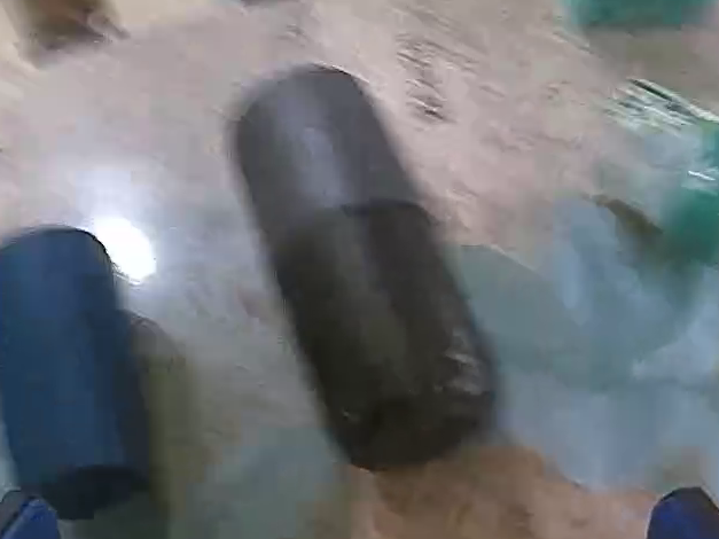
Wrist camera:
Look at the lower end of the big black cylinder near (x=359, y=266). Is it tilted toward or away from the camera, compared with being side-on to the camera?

Toward.

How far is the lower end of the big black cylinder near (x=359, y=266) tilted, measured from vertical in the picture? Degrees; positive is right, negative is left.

21

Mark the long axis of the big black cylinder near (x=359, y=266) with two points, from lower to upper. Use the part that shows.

(x=434, y=458) and (x=284, y=74)

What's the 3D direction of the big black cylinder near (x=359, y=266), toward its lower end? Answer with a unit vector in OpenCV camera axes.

(0.31, 0.80, -0.51)

